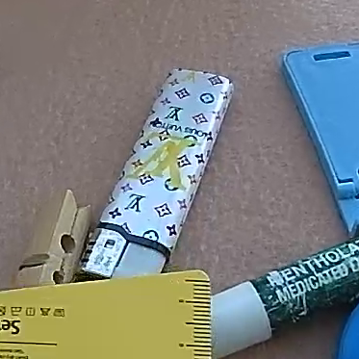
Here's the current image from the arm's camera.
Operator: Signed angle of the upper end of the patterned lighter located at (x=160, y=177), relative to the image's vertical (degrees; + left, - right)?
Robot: -22
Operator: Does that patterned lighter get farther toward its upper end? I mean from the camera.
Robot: Yes
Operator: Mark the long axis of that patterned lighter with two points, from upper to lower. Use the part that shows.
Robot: (x=205, y=66) and (x=114, y=288)
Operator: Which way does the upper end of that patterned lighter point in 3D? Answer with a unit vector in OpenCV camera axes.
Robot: x=0.31, y=-0.79, z=0.52
